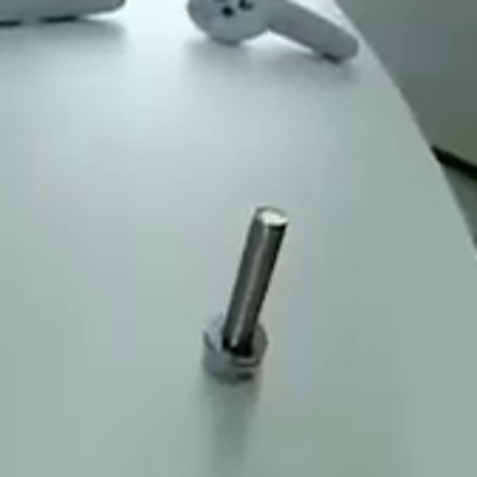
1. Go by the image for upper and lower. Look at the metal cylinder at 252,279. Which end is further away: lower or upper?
The lower end
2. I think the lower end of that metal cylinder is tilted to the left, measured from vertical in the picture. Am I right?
Yep
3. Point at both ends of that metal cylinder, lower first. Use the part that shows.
230,351 and 273,208
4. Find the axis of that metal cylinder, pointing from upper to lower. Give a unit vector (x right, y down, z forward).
(-0.21, 0.78, 0.59)
